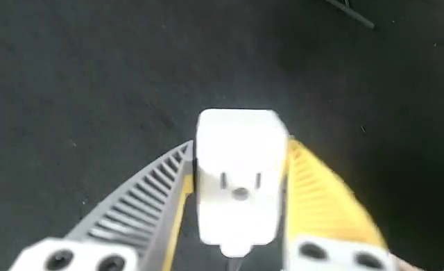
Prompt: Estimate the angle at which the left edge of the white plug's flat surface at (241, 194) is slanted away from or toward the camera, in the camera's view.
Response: 4 degrees toward the camera

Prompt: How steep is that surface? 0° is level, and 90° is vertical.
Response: 13 degrees

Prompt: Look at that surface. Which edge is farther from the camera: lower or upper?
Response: The lower edge

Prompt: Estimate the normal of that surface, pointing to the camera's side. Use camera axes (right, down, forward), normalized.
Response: (0.01, 0.34, -0.94)

